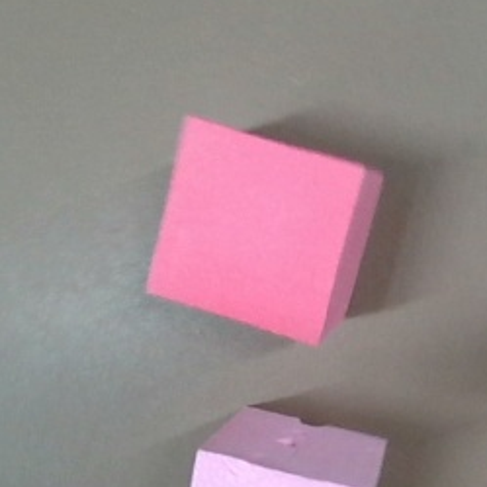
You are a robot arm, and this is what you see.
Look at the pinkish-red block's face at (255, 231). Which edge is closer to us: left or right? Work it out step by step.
Normal (right, down, forward): x=-0.26, y=0.07, z=-0.96
Result: Right.
